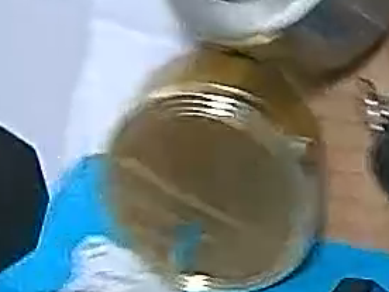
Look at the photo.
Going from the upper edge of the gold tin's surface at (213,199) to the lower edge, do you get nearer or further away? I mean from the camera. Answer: Further away
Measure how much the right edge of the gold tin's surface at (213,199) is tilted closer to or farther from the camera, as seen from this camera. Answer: 15° closer to the camera
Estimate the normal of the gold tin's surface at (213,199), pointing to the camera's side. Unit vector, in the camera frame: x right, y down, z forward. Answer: [-0.25, 0.43, -0.86]
